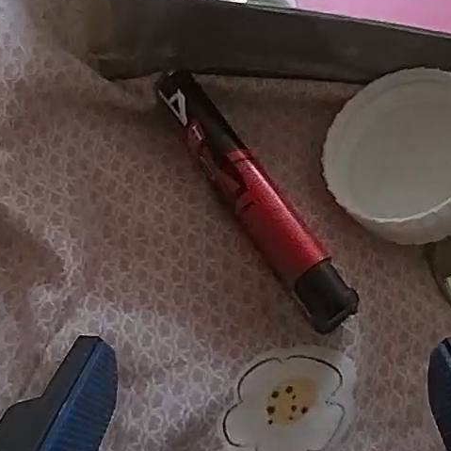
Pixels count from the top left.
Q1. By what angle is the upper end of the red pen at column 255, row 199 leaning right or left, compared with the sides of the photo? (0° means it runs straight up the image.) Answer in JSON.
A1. {"direction": "left", "degrees": 35}

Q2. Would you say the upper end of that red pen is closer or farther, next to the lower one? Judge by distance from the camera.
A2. farther

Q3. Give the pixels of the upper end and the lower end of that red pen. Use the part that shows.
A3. column 168, row 73 and column 343, row 324

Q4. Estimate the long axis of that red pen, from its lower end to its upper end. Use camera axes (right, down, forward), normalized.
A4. (-0.52, -0.79, 0.31)

